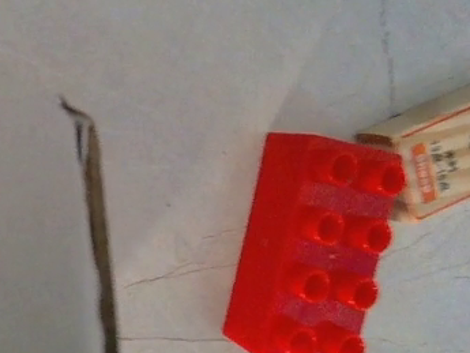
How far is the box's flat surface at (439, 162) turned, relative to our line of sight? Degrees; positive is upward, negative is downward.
-4

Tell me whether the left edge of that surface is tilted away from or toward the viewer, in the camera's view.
Toward the viewer

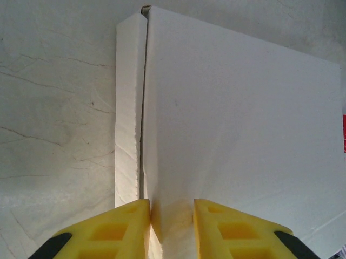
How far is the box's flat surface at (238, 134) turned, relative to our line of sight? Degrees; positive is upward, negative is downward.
-4

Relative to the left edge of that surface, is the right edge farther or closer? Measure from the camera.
Farther

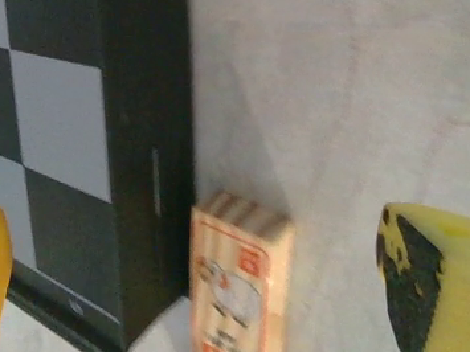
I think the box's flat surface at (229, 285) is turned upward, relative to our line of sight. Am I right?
No

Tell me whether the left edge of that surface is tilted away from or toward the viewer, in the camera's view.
Away from the viewer

